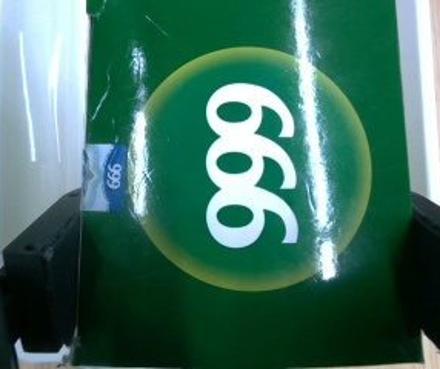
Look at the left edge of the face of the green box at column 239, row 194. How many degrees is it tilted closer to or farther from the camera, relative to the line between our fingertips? 1° closer to the camera
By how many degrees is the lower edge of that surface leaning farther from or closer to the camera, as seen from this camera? 1° closer to the camera
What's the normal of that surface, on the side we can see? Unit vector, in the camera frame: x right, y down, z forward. x=0.05, y=-0.05, z=-1.00
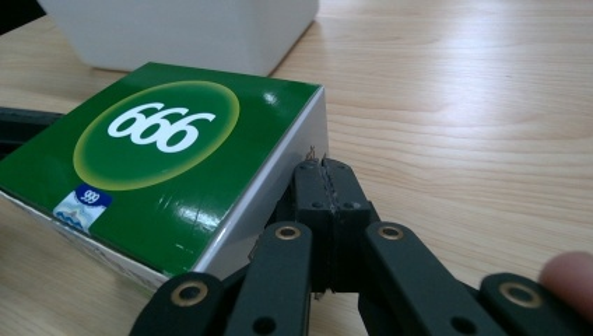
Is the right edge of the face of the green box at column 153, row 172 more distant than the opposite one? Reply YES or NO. NO
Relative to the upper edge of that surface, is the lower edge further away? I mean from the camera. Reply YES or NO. NO
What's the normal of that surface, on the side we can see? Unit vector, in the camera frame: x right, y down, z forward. x=-0.09, y=-0.66, z=-0.74
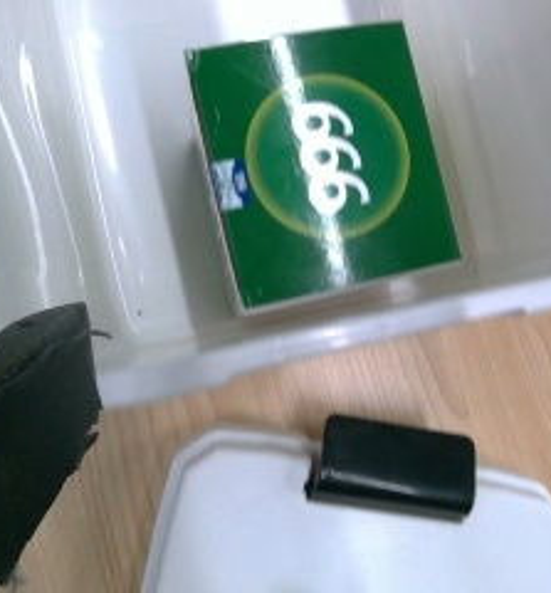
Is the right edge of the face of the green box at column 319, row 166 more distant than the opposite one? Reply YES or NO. YES
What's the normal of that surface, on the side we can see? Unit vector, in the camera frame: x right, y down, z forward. x=0.10, y=-0.07, z=-0.99
